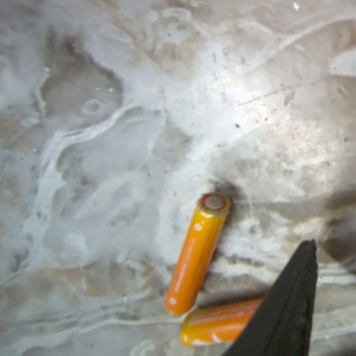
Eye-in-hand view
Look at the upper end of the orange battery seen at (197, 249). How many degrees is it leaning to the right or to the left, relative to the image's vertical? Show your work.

Ends: upper (216, 193); lower (175, 315)
Result: 19° right

